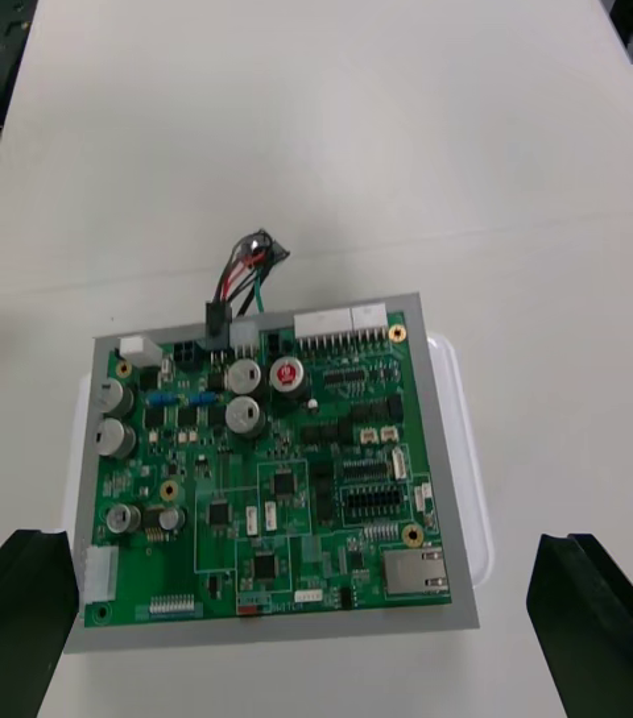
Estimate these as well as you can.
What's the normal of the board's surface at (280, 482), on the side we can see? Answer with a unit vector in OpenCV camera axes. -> (-0.18, -0.30, -0.94)
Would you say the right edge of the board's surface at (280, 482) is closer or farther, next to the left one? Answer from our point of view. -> closer
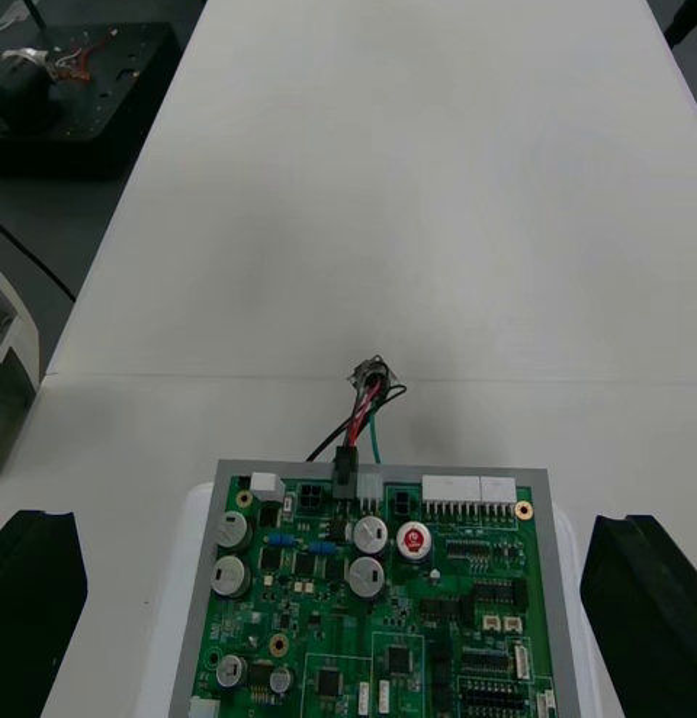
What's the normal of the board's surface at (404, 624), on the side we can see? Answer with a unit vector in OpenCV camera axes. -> (-0.14, -0.43, -0.89)
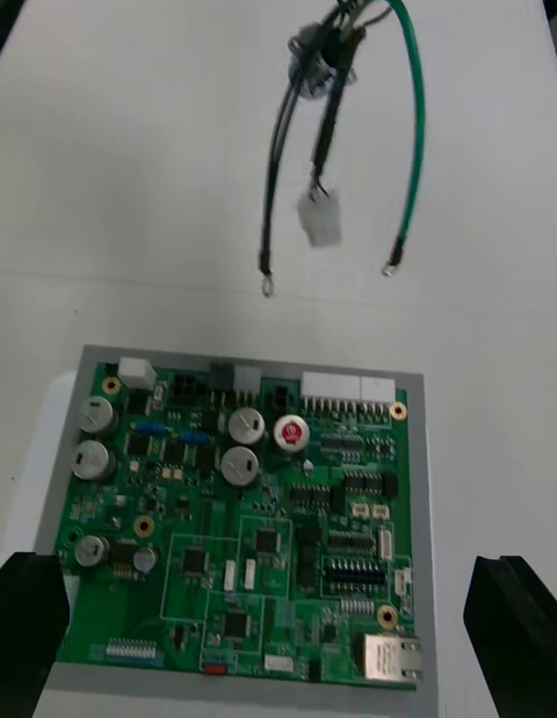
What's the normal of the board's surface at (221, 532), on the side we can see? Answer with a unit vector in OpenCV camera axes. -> (0.04, -0.33, -0.94)
